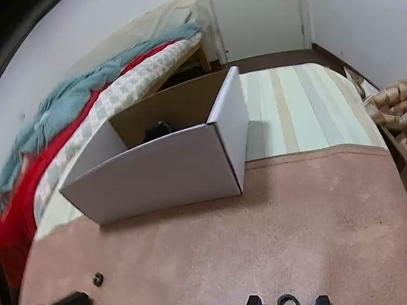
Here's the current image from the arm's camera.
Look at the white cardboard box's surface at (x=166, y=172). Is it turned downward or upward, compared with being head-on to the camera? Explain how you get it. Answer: Normal (right, down, forward): [-0.16, 0.64, -0.75]
Result: Down
